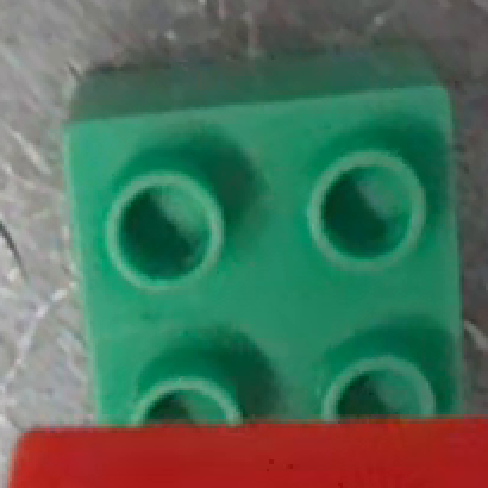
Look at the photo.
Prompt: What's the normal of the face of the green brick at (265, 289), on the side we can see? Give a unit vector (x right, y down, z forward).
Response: x=0.04, y=0.20, z=-0.98

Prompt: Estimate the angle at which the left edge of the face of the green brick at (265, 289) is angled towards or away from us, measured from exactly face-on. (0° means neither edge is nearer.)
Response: Towards by 3 degrees.

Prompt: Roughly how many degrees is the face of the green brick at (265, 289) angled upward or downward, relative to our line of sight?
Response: Down by 13 degrees.

